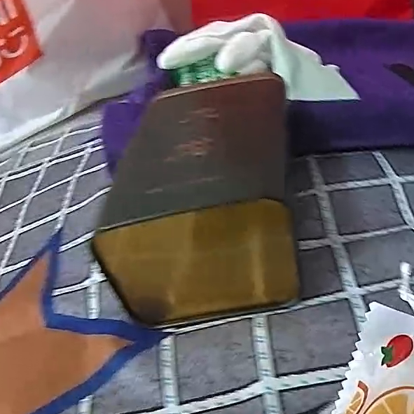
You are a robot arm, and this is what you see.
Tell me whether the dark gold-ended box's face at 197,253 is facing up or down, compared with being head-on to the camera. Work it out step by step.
Normal (right, down, forward): (-0.06, 0.64, -0.77)
Result: Down

